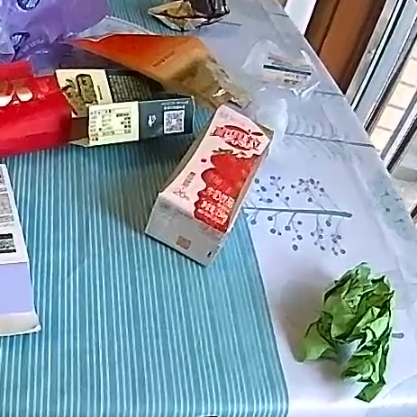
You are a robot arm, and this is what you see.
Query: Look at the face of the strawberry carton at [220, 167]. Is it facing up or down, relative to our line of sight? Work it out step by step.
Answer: Normal (right, down, forward): [0.33, -0.69, -0.65]
Result: Up
